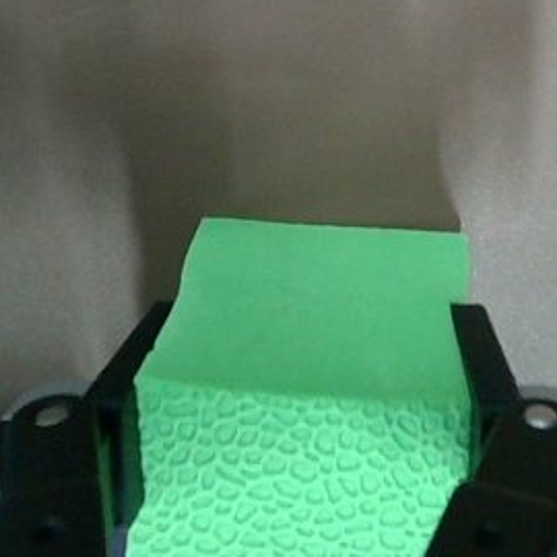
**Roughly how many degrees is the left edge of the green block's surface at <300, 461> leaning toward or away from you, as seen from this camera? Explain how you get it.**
Normal (right, down, forward): [-0.12, 0.34, -0.93]
Result: 6° away from me

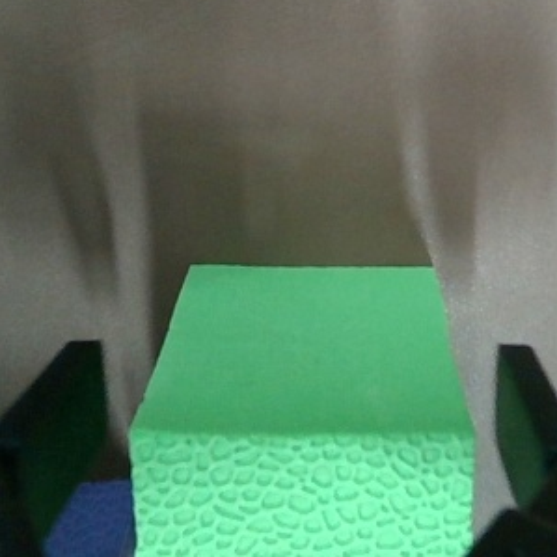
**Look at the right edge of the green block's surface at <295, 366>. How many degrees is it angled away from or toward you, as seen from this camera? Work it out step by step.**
Normal (right, down, forward): [0.00, -0.86, -0.50]
Result: 0°

